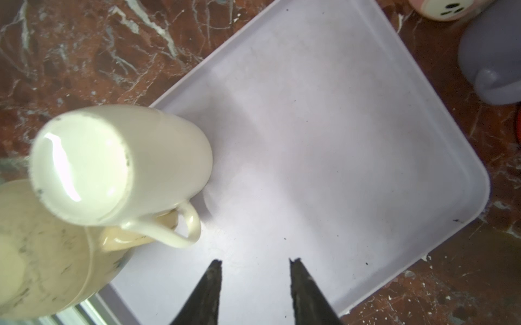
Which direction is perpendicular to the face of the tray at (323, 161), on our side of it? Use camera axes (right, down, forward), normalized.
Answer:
[0.01, 0.05, -1.00]
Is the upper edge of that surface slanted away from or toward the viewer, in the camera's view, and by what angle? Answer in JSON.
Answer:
{"direction": "toward", "degrees": 3}
